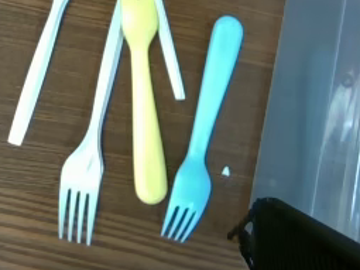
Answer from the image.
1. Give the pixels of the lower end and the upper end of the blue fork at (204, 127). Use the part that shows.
(178, 241) and (230, 16)
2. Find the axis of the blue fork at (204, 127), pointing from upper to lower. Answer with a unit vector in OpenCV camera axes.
(-0.25, 0.96, -0.10)
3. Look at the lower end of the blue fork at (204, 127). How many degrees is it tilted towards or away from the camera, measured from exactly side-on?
8 deg towards the camera.
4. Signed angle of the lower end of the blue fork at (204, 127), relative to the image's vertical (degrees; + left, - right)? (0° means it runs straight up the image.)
13
